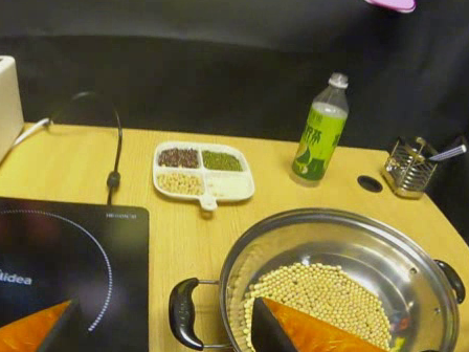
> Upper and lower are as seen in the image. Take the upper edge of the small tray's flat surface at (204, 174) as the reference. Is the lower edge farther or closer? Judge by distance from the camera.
closer
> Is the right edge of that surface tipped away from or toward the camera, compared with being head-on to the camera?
away from the camera
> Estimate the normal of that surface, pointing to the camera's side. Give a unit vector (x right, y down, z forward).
(0.18, -0.79, -0.59)
